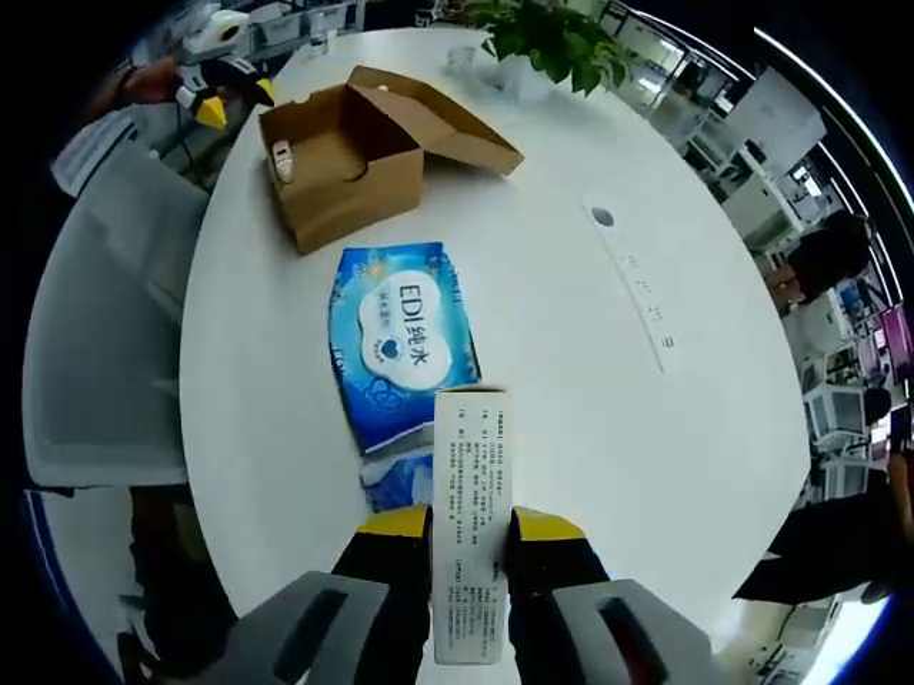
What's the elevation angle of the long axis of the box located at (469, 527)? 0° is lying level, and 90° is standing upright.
2°
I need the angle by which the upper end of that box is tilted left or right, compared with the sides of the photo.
2° right
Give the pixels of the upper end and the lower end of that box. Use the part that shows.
(472, 385) and (465, 664)
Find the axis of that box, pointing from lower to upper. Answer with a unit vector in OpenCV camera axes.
x=0.04, y=-0.95, z=0.32
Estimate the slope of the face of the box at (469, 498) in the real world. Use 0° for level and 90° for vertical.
9°
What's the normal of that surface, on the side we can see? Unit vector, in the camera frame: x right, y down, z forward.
x=-0.02, y=-0.33, z=-0.94
